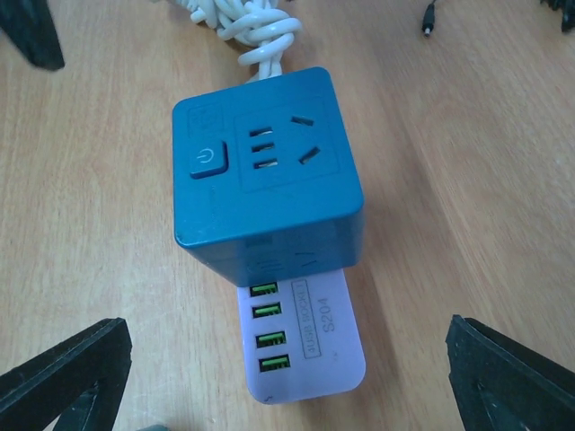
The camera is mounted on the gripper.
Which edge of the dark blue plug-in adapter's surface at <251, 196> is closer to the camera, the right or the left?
The right edge.
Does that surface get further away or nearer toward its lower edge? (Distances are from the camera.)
Nearer.
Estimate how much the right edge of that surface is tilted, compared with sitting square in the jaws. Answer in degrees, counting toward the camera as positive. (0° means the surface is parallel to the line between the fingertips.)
8
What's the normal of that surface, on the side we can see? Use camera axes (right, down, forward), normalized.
[-0.15, -0.39, -0.91]
